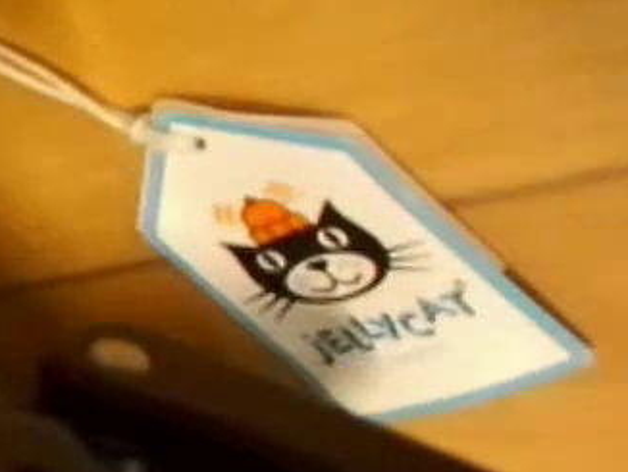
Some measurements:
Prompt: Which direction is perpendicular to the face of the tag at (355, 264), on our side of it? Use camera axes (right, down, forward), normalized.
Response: [-0.20, 0.58, -0.79]

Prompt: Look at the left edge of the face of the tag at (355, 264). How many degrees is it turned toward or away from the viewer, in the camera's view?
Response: 14 deg away from the viewer

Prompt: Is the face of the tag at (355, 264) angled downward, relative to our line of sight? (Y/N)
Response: Y

